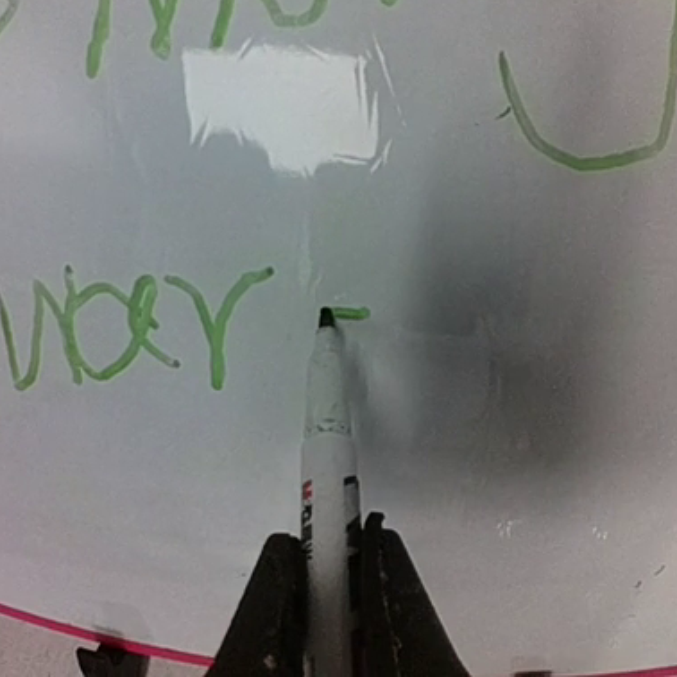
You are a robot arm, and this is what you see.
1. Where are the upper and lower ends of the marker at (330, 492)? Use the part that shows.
(326, 308) and (333, 676)
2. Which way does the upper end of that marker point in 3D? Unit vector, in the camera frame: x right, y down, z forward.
(-0.03, -0.60, 0.80)
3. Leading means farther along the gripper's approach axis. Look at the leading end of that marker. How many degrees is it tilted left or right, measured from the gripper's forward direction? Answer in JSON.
{"direction": "left", "degrees": 1}
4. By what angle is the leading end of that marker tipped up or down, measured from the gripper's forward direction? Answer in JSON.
{"direction": "up", "degrees": 2}
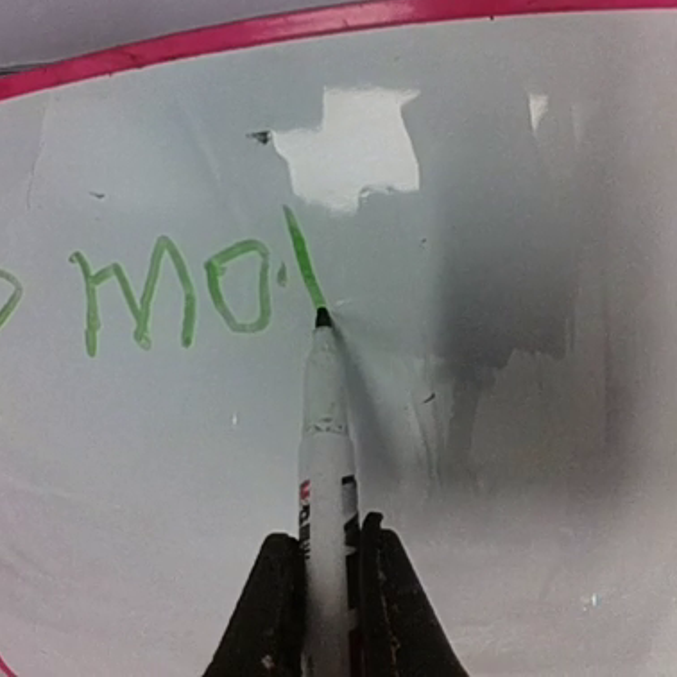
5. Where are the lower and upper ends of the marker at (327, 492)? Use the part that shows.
(334, 676) and (321, 308)
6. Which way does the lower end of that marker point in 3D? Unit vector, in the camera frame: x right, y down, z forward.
(0.04, 0.50, -0.86)
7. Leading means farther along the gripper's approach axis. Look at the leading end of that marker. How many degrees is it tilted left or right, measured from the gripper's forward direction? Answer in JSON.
{"direction": "left", "degrees": 1}
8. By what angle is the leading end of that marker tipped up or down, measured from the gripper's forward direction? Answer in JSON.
{"direction": "down", "degrees": 5}
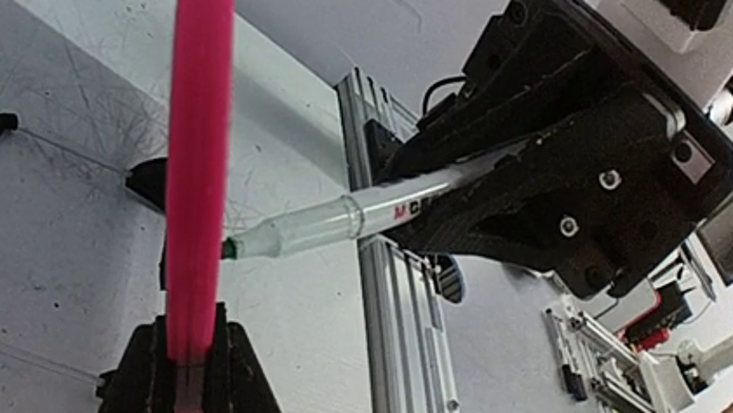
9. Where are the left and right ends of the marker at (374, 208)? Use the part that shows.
(223, 255) and (521, 150)
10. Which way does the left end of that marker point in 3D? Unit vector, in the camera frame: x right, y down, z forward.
(-0.76, 0.25, -0.60)
